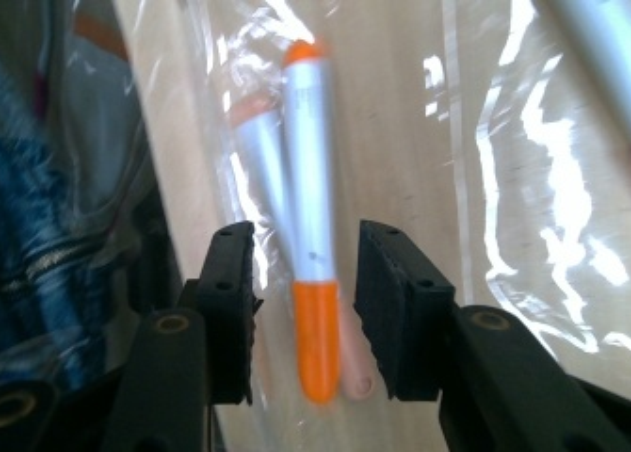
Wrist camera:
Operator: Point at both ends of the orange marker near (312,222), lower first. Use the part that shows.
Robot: (320,402) and (305,41)
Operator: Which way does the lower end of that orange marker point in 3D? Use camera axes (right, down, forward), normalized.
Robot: x=0.04, y=1.00, z=0.08
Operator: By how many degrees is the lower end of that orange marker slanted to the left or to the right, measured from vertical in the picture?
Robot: to the right by 2°
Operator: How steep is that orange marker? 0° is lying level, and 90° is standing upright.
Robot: 6°
